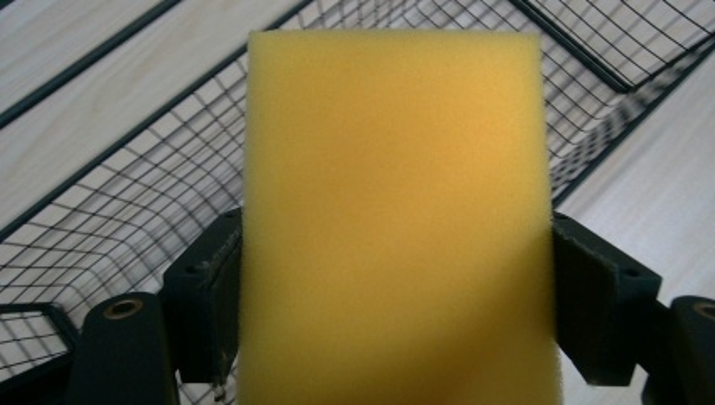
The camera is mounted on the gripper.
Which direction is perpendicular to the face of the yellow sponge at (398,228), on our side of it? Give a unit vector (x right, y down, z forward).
x=0.03, y=-0.06, z=-1.00
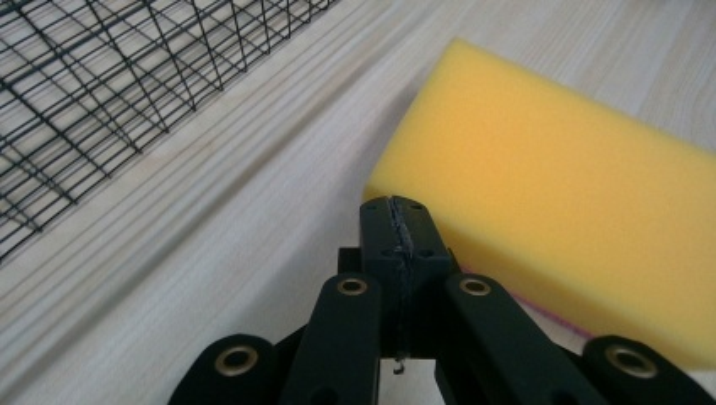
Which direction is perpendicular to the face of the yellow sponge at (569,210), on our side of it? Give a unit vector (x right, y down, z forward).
x=0.04, y=-0.39, z=-0.92
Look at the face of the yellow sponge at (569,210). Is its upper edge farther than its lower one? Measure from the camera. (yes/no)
yes
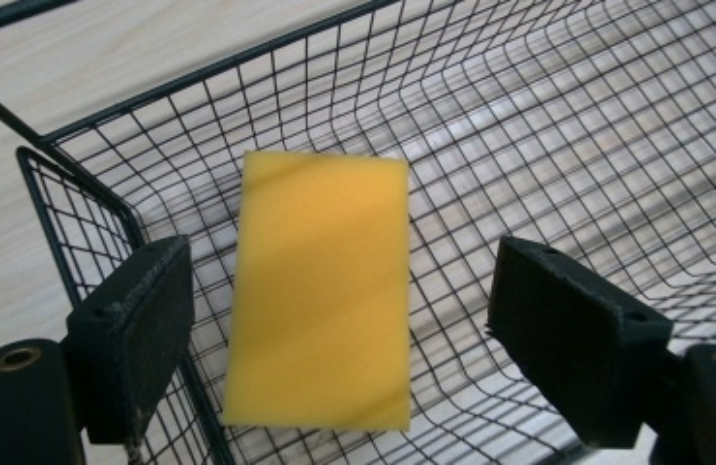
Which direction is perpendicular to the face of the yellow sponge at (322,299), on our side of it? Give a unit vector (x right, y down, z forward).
x=0.12, y=-0.24, z=-0.96
